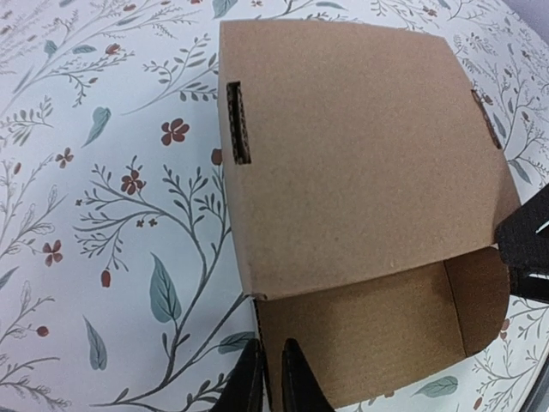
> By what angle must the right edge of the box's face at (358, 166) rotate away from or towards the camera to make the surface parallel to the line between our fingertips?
Turn it 6 degrees towards the camera
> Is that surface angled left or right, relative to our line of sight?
Right
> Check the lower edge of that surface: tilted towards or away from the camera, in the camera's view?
Towards
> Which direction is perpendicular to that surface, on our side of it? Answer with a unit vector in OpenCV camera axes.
(0.11, -0.30, -0.95)
